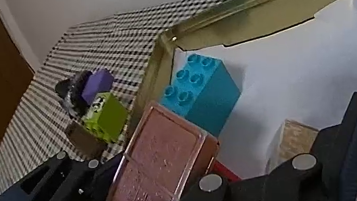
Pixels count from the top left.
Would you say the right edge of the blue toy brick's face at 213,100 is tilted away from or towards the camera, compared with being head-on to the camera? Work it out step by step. Normal (right, down, forward): x=0.67, y=0.20, z=-0.71
Result: away
